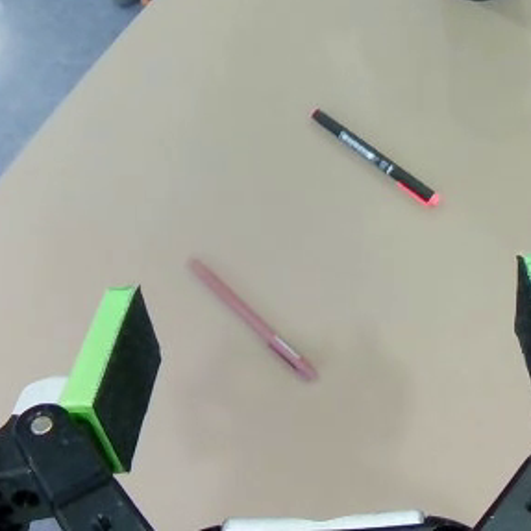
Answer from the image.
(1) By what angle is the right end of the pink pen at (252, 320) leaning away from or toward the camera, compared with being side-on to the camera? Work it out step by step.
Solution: Ends: right (315, 378); left (191, 260)
Axis, left to right (right, down, forward): (0.71, 0.67, -0.22)
Result: toward by 10°
